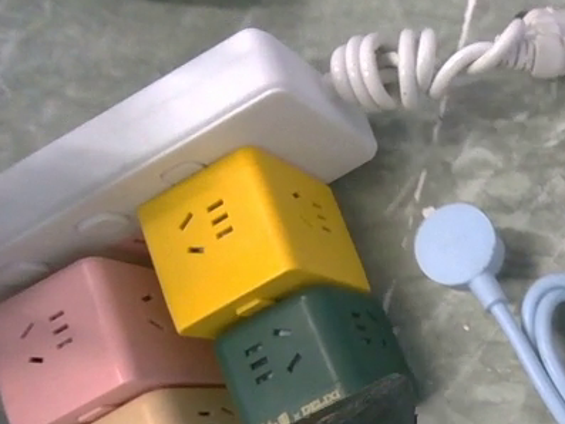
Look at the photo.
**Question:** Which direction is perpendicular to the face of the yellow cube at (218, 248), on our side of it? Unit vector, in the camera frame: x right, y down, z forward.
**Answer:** [-0.59, -0.23, -0.77]

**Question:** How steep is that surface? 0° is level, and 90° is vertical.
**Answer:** 2 degrees

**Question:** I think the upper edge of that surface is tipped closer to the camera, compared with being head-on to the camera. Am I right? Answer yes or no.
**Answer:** No

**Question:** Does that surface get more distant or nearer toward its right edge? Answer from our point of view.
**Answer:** Nearer

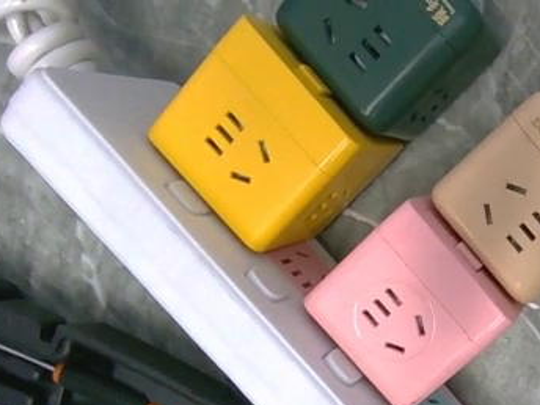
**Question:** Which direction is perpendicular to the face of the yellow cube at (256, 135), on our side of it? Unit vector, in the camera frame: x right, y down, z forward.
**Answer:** [-0.43, 0.06, -0.90]

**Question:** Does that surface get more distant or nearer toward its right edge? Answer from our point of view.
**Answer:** Nearer

